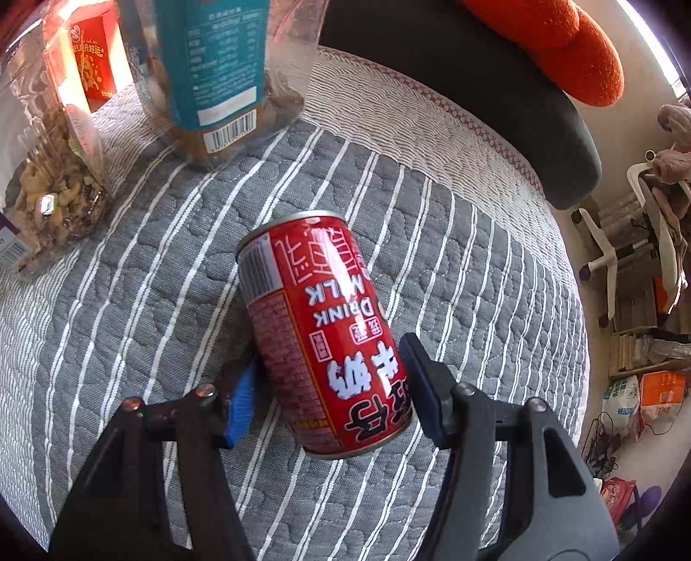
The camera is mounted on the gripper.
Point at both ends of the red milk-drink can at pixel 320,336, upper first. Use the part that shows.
281,217 and 364,452

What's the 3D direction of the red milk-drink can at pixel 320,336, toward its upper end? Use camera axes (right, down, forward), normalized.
x=-0.34, y=-0.93, z=0.16

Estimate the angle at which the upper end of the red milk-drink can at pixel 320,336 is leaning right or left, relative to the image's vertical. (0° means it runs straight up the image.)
Left by 19 deg

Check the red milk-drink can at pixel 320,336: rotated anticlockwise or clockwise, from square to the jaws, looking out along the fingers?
Anticlockwise

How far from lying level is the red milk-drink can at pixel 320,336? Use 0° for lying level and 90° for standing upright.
3 deg

